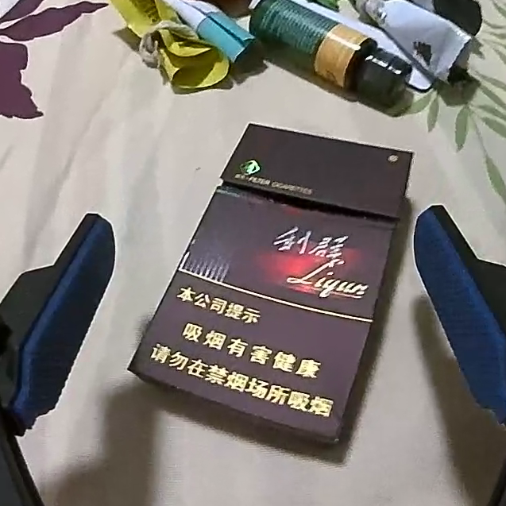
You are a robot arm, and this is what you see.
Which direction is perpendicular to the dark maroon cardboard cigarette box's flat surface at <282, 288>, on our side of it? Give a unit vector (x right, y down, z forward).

[-0.12, -0.45, -0.88]

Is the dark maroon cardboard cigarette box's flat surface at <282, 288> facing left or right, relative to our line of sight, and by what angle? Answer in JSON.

{"direction": "left", "degrees": 4}

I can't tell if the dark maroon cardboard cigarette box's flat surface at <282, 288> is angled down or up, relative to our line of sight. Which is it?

Up

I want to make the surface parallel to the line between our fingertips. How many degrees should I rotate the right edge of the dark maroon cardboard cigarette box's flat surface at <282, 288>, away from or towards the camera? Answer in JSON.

{"turn": "away", "degrees": 7}

